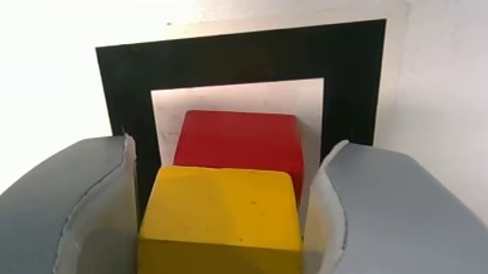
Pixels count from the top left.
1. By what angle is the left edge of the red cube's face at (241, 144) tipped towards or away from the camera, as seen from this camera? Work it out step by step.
Normal (right, down, forward): (0.03, -0.88, -0.47)
Result: Towards the camera by 3 degrees.
